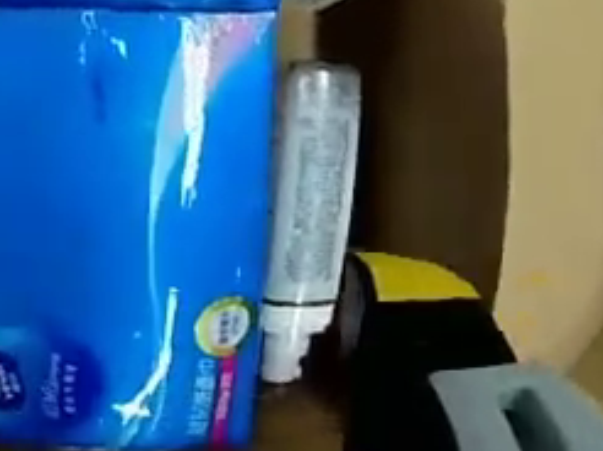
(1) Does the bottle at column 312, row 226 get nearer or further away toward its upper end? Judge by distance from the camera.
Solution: nearer
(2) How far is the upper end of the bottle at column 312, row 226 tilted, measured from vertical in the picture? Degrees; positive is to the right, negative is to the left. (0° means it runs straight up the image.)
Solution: 8
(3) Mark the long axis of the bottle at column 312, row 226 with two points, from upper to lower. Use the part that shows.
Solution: column 327, row 63 and column 281, row 385
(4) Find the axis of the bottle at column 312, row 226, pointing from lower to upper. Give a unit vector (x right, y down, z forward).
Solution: (0.11, -0.98, -0.19)
